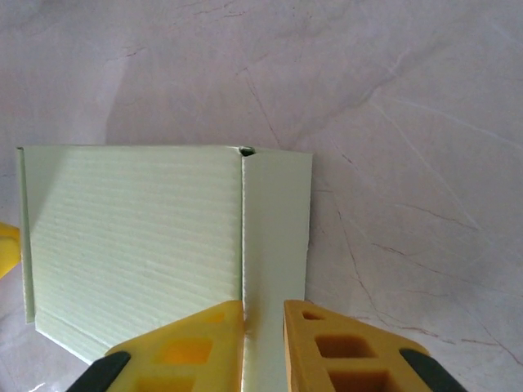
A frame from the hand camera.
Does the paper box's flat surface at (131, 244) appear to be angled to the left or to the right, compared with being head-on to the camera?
Left
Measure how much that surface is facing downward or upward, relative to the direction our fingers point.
22 deg up
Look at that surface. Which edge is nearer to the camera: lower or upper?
Upper
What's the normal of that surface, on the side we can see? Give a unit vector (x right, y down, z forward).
(-0.52, 0.07, -0.85)
